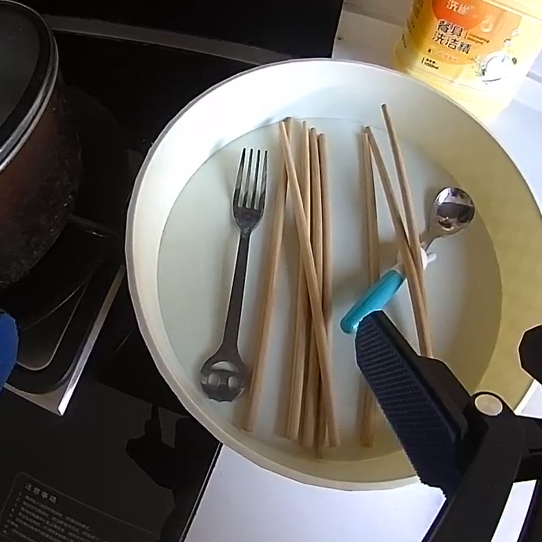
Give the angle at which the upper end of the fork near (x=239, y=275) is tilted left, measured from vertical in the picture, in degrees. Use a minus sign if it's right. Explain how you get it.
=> Ends: upper (x=254, y=149); lower (x=219, y=401)
Result: -8
